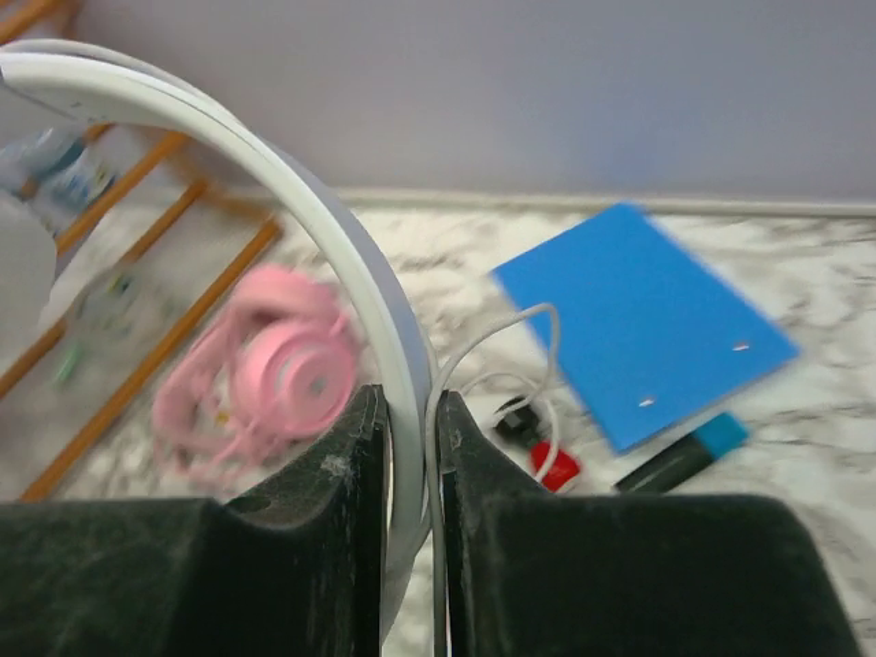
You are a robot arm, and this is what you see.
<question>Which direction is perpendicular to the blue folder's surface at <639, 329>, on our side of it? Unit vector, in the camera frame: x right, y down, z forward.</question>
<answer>(-0.30, -0.57, -0.76)</answer>
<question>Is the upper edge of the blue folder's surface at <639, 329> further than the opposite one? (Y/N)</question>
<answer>Y</answer>
